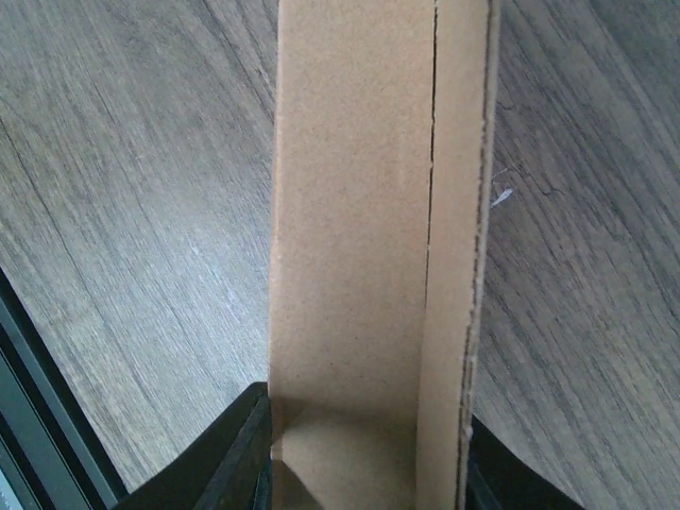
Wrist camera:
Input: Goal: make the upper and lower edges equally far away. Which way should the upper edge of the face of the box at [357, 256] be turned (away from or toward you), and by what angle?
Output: Turn it away from me by 6 deg.
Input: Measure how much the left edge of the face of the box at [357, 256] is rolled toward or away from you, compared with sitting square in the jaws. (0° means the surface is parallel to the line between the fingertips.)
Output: Away from me by 2 deg.
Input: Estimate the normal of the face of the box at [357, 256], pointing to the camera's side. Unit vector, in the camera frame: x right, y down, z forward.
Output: x=-0.04, y=0.09, z=-0.99
